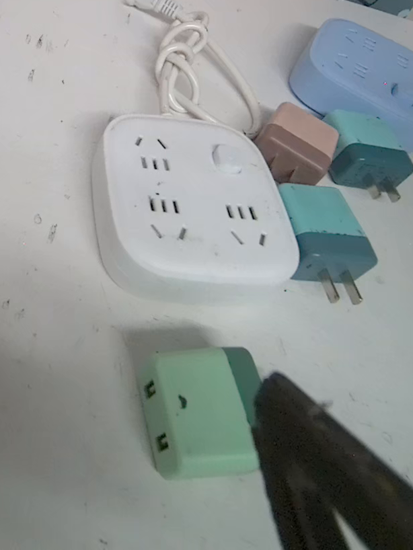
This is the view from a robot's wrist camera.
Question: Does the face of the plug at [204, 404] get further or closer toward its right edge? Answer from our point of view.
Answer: Further

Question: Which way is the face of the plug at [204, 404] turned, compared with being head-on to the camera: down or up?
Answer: Up

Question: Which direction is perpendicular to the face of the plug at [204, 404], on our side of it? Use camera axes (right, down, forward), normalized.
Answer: x=0.37, y=-0.44, z=-0.82

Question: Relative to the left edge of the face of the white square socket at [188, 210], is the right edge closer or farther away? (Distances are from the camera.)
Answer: Farther away

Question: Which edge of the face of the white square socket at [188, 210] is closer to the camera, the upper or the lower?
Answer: Lower

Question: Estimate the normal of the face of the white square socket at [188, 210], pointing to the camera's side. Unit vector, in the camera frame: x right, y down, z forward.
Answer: x=0.43, y=-0.44, z=-0.79

